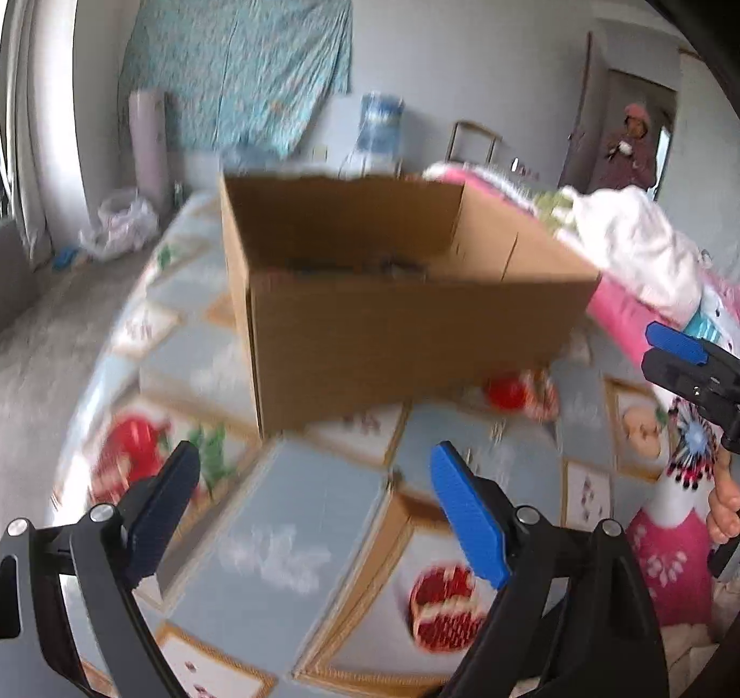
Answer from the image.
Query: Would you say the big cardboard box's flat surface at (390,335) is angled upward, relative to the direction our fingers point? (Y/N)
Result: N
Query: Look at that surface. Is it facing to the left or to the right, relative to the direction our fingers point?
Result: Right
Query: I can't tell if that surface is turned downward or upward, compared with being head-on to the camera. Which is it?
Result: Down
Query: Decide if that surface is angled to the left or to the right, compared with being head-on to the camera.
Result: Right
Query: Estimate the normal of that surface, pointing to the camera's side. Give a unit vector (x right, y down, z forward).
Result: x=0.38, y=0.70, z=-0.61
